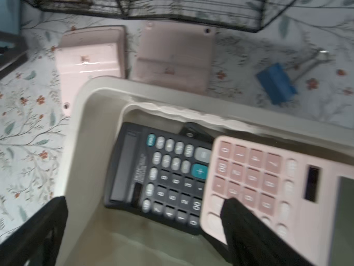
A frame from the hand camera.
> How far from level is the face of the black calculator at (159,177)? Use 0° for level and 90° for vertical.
4°
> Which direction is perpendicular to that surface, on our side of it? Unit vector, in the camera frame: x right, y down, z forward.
[0.07, 0.05, -1.00]
